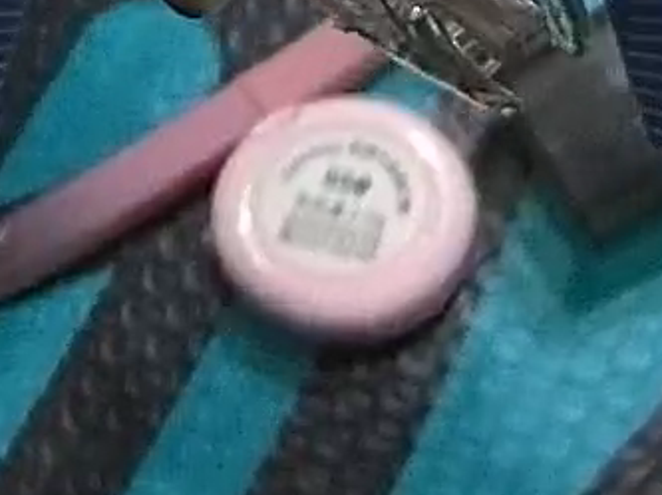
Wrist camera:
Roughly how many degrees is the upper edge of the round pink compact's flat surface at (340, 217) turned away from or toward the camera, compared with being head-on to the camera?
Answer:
13 deg away
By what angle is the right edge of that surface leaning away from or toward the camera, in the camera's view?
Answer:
6 deg toward
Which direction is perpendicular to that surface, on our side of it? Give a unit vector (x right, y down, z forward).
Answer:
(-0.11, -0.20, -0.97)
